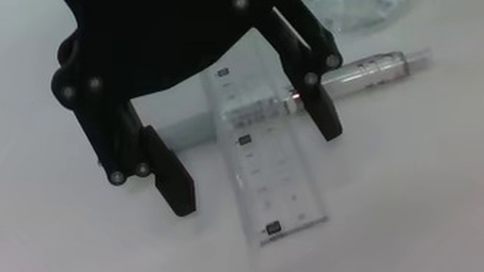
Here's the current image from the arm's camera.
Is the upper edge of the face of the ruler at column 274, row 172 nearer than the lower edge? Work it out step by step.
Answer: Normal (right, down, forward): (-0.27, -0.62, -0.74)
Result: No.
